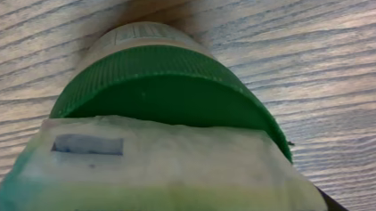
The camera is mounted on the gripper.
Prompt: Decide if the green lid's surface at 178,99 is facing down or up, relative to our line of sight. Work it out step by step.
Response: Normal (right, down, forward): [0.21, 0.38, -0.90]
Result: down

